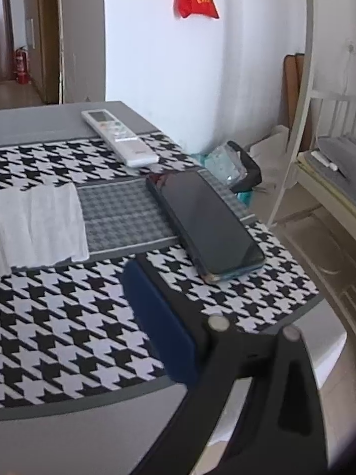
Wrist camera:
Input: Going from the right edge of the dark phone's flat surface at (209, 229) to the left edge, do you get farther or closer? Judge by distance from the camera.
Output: Closer
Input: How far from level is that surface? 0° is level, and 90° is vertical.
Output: 1 deg
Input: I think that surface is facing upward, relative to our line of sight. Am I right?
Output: Yes
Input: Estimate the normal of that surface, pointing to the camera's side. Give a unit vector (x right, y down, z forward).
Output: (0.24, -0.74, -0.63)
